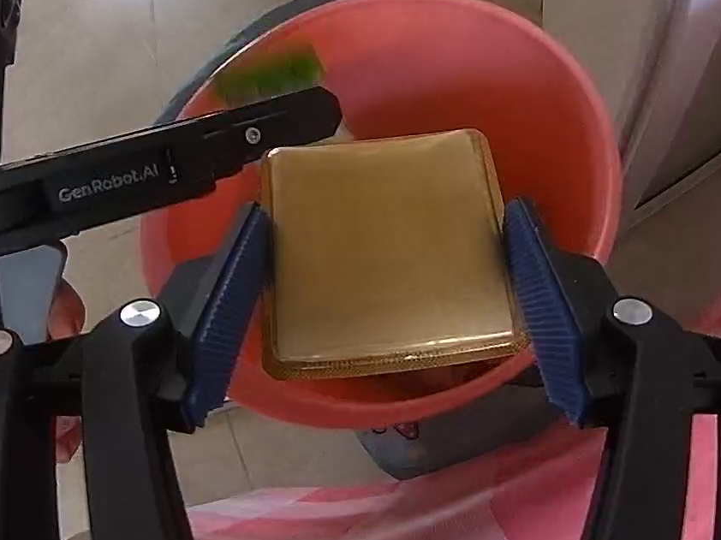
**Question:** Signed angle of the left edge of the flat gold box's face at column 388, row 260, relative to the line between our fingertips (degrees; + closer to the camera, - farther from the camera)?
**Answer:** -2

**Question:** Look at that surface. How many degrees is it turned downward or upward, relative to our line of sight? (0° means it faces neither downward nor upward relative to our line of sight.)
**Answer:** up by 16 degrees

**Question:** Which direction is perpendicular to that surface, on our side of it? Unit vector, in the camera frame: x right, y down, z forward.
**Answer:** x=-0.09, y=-0.26, z=-0.96

